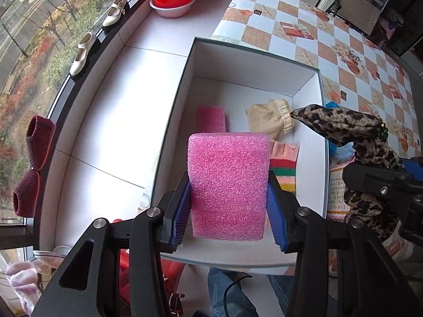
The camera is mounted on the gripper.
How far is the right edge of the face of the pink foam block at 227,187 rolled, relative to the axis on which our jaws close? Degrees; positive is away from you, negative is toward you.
-1

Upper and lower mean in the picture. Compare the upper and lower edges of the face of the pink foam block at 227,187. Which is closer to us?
Upper.

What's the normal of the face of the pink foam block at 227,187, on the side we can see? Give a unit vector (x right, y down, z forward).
[-0.10, 0.16, -0.98]

